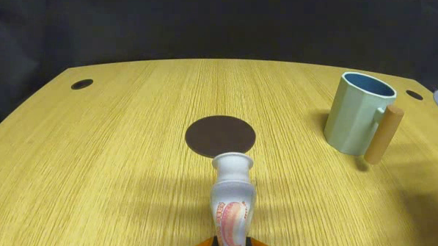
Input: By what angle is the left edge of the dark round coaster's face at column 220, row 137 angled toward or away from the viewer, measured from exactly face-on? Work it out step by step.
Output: Normal (right, down, forward): [-0.02, -0.81, -0.59]
Result: 2° away
